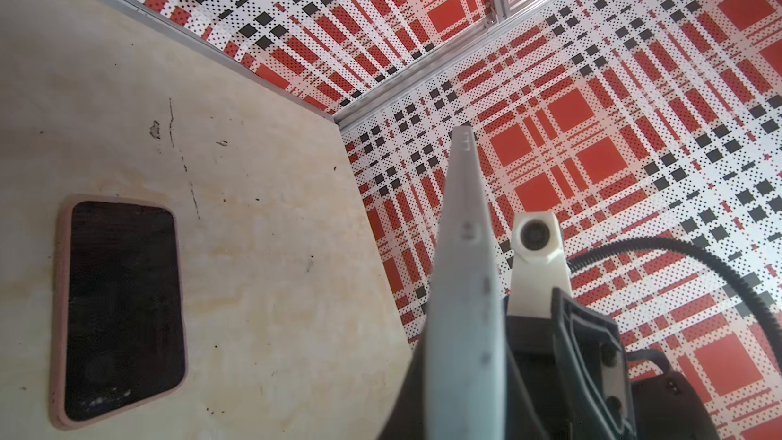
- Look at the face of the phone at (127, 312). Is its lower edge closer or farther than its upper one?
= Closer.
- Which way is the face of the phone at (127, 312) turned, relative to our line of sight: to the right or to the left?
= To the right.
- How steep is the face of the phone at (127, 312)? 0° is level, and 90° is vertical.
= 1°.
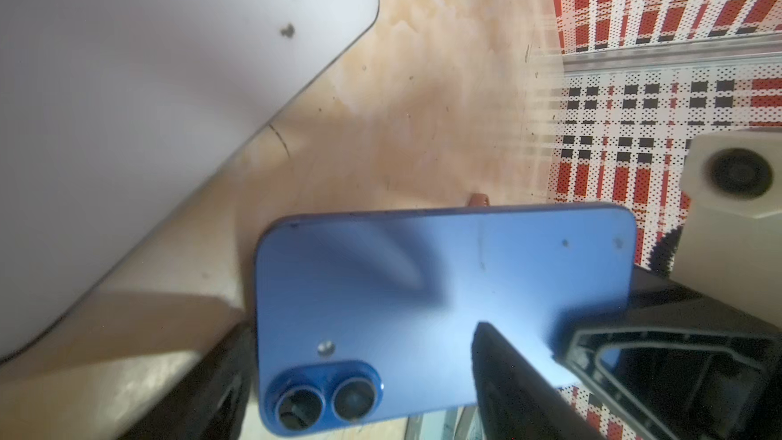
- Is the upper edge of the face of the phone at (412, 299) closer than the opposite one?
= Yes.
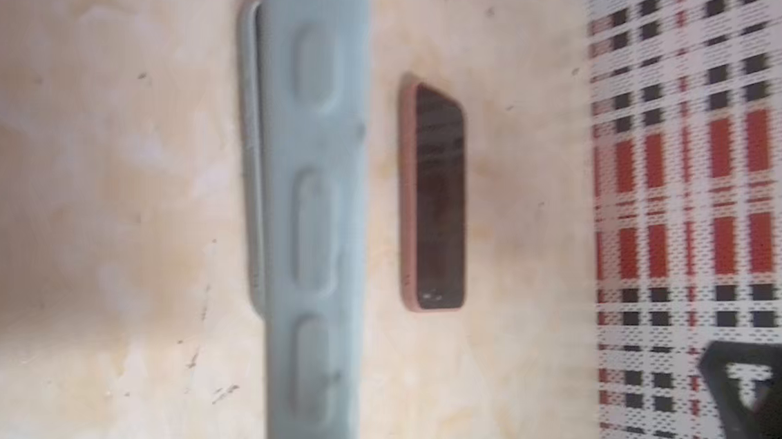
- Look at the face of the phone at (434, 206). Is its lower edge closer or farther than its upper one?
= Closer.
